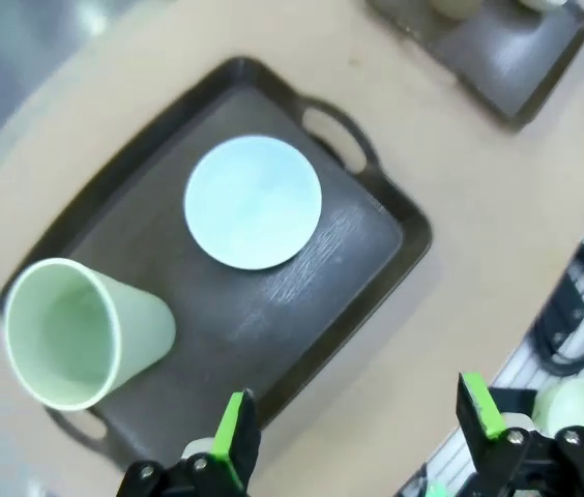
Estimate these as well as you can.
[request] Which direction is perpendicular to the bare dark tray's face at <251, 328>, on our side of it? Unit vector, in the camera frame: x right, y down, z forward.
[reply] x=0.04, y=-0.15, z=-0.99
